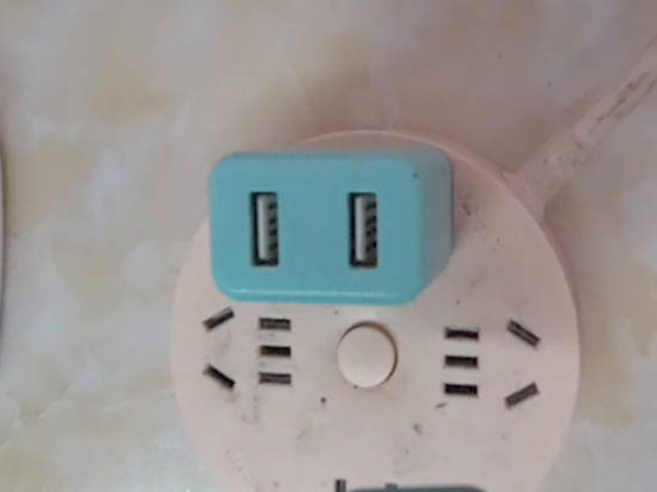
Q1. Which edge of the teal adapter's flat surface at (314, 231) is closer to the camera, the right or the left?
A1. The right edge.

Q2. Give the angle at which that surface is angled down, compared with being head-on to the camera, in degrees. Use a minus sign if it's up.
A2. 7

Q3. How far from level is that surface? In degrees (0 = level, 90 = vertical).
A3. 1°.

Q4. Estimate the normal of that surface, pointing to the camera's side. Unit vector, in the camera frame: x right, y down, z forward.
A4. (-0.27, 0.13, -0.95)

